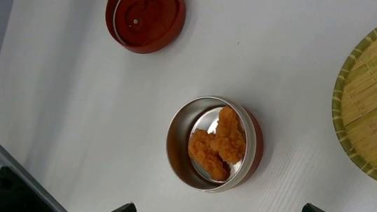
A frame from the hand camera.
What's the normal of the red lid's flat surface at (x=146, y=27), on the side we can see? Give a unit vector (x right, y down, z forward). (-0.36, -0.30, -0.88)
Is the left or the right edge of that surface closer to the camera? the right edge
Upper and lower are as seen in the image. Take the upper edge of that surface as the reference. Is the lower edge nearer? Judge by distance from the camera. yep
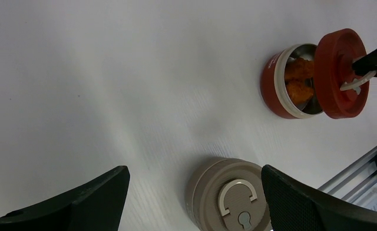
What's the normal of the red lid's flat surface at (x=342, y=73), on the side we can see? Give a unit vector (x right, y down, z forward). (0.46, -0.05, -0.89)
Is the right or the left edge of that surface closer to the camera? the left edge
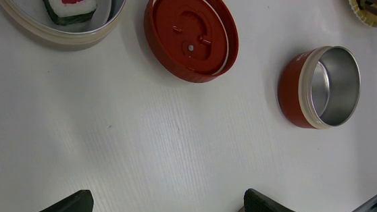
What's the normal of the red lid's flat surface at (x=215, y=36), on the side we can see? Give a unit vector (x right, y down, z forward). (0.54, -0.29, -0.79)
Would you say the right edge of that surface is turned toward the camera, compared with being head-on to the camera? nope
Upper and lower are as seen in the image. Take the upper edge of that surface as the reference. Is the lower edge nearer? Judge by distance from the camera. yep
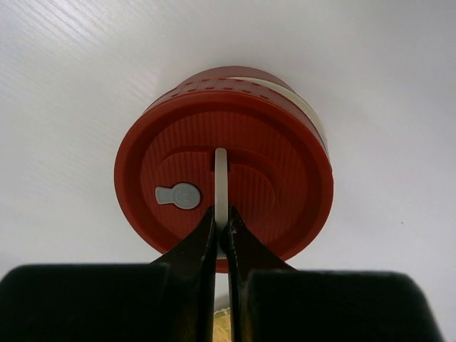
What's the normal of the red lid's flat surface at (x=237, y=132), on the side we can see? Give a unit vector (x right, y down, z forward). (0.00, 0.48, -0.88)
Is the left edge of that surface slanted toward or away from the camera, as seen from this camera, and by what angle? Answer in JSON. {"direction": "toward", "degrees": 2}
